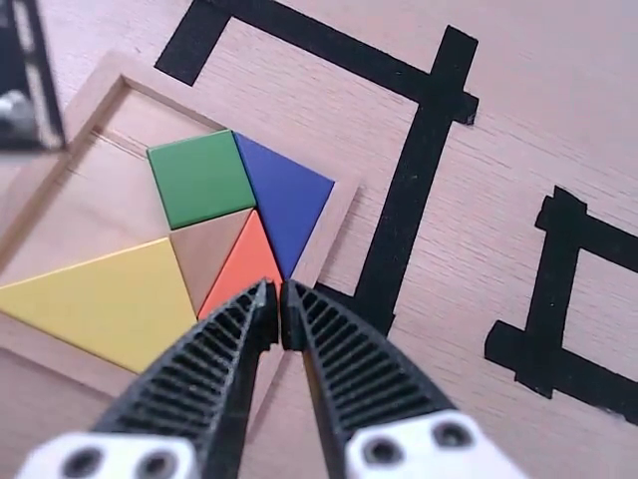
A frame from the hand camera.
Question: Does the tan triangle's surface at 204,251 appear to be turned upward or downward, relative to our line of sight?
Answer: up

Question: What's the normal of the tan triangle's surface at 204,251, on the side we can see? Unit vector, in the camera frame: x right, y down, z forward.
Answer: (0.22, -0.24, -0.94)

